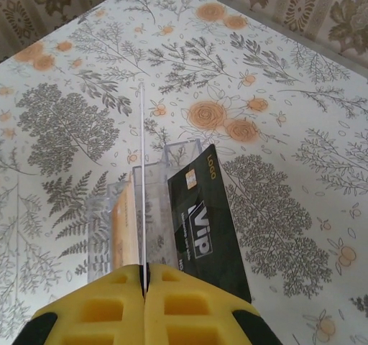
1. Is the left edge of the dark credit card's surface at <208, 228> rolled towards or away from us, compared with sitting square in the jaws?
away
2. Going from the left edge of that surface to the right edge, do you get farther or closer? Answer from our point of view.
closer
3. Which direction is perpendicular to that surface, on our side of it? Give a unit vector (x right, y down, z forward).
(-0.81, -0.17, -0.57)
